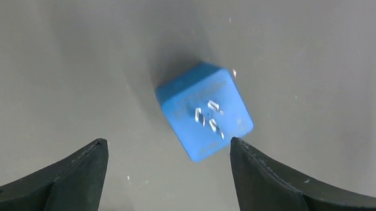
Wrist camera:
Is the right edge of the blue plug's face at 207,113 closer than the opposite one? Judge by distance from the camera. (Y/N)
N
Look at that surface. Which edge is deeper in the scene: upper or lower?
Lower
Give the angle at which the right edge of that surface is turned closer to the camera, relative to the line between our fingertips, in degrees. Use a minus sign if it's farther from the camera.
-9
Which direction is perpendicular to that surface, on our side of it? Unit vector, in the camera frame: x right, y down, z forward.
[0.21, 0.25, -0.94]
